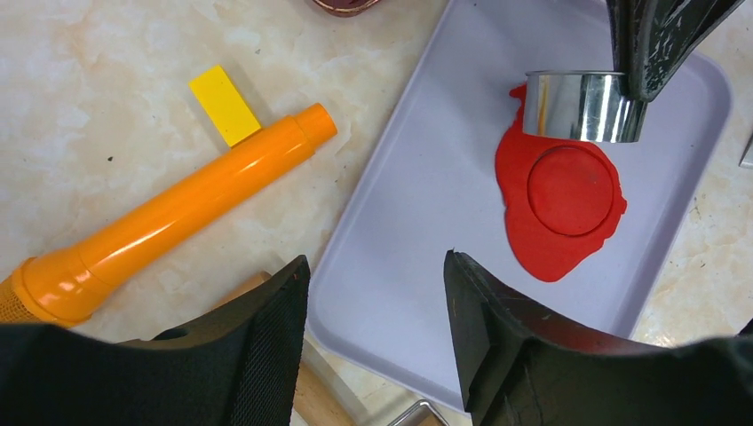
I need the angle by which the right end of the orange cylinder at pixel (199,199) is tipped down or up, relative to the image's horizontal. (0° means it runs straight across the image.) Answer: Up by 34 degrees
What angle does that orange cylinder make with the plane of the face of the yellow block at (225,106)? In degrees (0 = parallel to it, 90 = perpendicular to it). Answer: 4 degrees
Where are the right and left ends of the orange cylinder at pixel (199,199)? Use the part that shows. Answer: (327,113) and (29,312)
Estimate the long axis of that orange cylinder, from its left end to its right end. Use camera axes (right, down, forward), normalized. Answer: (0.81, -0.58, 0.12)
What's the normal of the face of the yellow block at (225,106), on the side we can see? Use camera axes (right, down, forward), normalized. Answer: (0.04, -0.04, -1.00)
